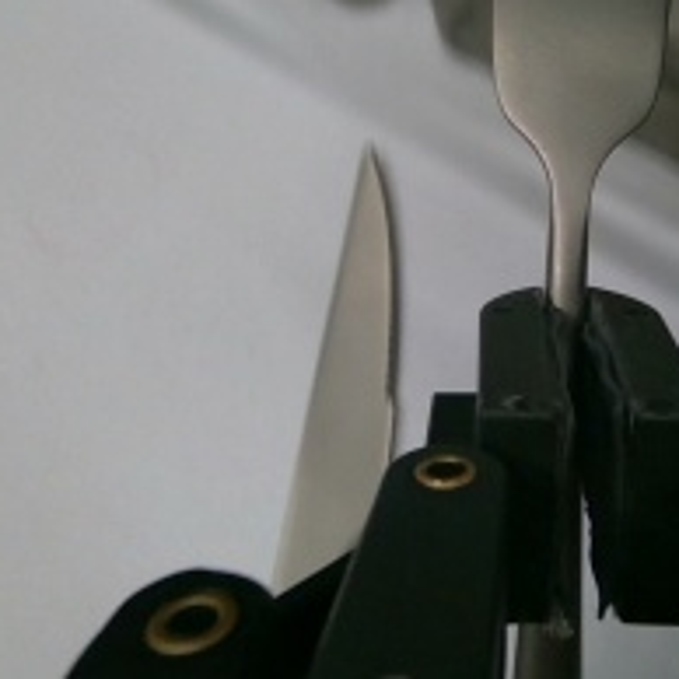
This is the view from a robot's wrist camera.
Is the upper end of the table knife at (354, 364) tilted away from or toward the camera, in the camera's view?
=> Away
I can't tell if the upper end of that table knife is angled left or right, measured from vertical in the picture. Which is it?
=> Right
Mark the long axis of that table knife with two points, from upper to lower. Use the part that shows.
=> (388, 149) and (318, 594)
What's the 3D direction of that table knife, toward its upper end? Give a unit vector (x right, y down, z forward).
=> (0.15, -0.93, 0.34)
